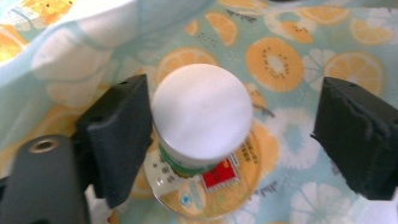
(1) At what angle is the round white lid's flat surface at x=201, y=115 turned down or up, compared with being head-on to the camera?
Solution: Up by 21 degrees
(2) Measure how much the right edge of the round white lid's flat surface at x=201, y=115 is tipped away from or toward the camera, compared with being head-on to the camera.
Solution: Away from the camera by 5 degrees
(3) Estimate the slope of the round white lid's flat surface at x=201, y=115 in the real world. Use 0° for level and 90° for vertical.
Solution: 2 degrees
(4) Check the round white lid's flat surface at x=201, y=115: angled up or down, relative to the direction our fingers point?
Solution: Up
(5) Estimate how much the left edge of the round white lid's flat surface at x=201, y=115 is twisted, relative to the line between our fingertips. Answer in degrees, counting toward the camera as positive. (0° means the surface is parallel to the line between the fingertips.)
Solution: 8
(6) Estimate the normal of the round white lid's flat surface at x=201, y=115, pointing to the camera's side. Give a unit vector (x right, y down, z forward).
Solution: (0.07, -0.36, -0.93)
